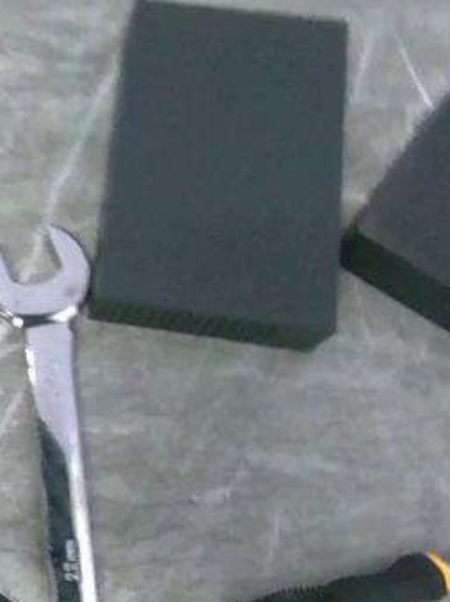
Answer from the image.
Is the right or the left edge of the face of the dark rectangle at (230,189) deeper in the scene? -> The right edge.
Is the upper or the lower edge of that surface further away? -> The upper edge.
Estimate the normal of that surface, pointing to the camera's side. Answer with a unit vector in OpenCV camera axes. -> x=0.32, y=-0.40, z=-0.86
